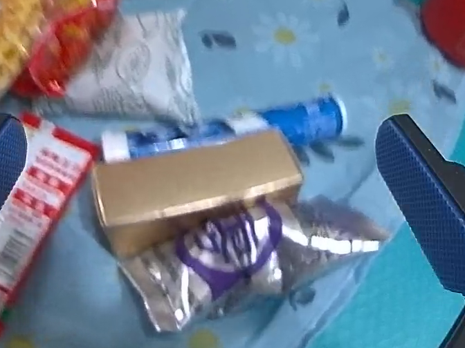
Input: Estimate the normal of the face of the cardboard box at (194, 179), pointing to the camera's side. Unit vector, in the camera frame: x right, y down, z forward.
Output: x=0.10, y=-0.45, z=-0.89
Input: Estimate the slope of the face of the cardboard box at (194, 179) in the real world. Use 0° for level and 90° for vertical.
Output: 2°.
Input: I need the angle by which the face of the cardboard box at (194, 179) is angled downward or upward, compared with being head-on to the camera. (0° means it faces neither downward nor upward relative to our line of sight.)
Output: Upward by 26°.
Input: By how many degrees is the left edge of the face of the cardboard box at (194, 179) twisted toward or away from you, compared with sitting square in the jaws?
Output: Toward me by 3°.
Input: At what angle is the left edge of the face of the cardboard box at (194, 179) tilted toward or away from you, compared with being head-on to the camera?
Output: Toward me by 2°.
